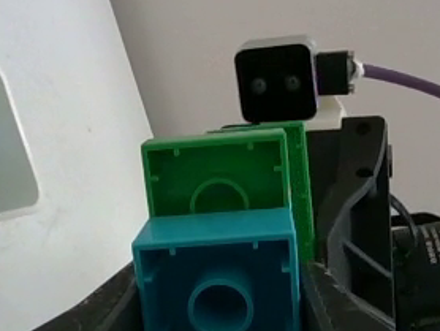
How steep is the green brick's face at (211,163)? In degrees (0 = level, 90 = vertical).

80 degrees

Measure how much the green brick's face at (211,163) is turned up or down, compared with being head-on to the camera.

down by 10 degrees

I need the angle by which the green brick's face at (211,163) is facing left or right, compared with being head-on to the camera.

left by 2 degrees

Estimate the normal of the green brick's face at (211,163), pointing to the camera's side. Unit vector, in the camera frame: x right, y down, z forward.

[-0.03, 0.17, -0.98]

